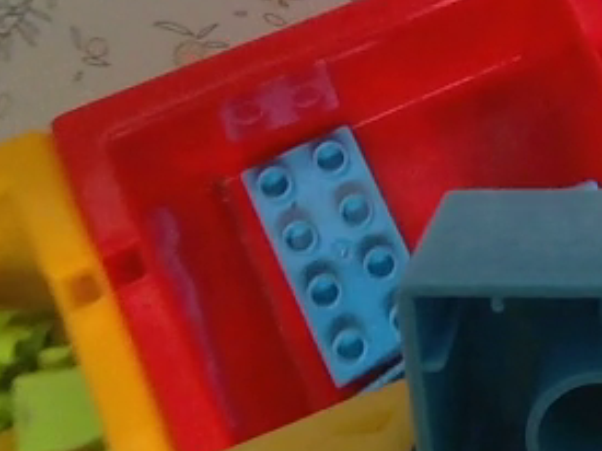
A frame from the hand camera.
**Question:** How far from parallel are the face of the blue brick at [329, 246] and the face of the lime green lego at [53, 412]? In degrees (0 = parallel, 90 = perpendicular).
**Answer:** 5 degrees.

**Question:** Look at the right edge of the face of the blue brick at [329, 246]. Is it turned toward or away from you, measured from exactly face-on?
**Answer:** Toward me.

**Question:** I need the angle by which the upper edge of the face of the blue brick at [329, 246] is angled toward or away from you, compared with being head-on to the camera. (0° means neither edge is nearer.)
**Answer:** 1 degree away from me.

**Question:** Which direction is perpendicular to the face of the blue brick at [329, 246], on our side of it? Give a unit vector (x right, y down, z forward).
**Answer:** (-0.23, -0.04, -0.97)

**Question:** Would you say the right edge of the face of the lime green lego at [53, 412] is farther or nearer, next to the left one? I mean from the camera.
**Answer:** Nearer.

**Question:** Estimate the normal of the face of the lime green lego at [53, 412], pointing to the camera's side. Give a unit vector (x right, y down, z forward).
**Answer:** (-0.23, -0.13, -0.97)

